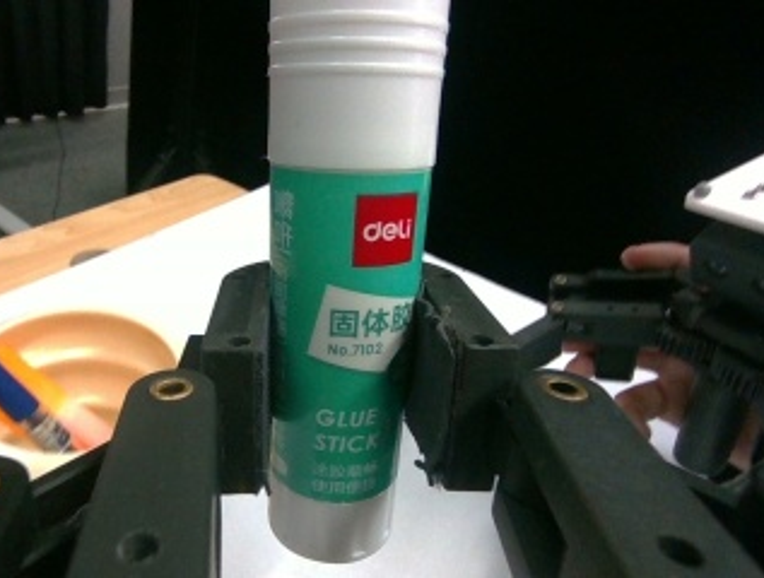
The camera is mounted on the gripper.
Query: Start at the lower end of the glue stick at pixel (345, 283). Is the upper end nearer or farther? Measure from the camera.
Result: nearer
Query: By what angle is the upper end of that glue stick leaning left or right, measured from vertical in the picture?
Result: right by 4°
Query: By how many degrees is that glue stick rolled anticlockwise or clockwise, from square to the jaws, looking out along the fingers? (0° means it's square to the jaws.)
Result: clockwise by 2°
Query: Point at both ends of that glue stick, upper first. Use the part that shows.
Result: (362, 1) and (326, 561)
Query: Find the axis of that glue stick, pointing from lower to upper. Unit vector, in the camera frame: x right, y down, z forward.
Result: x=0.08, y=-0.96, z=-0.27
